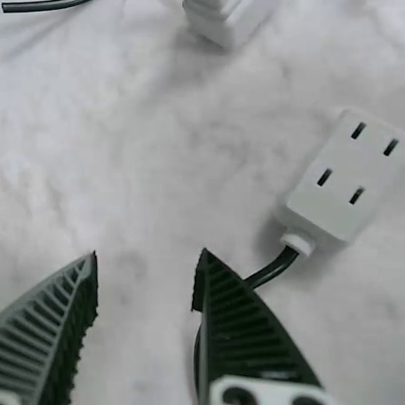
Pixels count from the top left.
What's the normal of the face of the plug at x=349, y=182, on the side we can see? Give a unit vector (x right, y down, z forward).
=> x=-0.03, y=-0.26, z=-0.97
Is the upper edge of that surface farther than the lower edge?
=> yep
